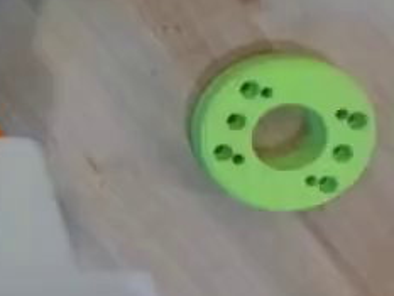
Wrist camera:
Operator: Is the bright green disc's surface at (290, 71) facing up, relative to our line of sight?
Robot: No
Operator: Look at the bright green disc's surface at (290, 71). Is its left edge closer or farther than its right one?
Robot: Closer
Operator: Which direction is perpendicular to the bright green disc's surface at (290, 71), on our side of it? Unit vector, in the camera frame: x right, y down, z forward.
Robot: (0.33, 0.30, -0.90)
